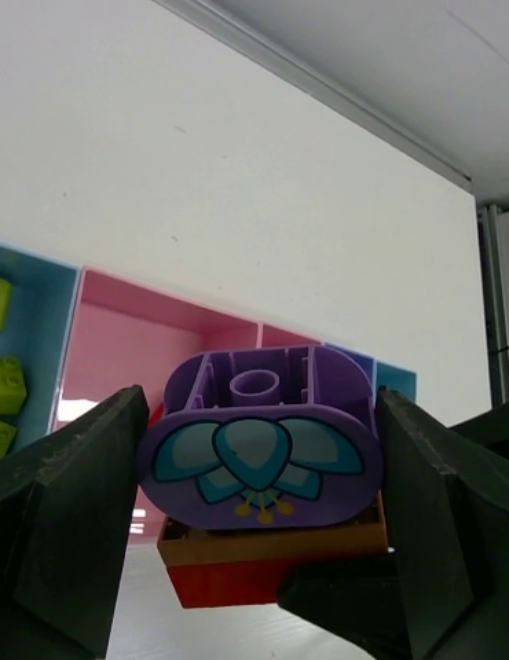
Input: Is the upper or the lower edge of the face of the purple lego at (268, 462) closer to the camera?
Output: Upper.
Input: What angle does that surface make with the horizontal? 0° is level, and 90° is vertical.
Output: 55 deg.
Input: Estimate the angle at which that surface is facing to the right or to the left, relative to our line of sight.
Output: Left by 4 deg.
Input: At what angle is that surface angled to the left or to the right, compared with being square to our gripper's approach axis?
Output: Left by 2 deg.
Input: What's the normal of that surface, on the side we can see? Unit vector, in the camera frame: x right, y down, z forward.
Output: (-0.08, 0.39, -0.92)
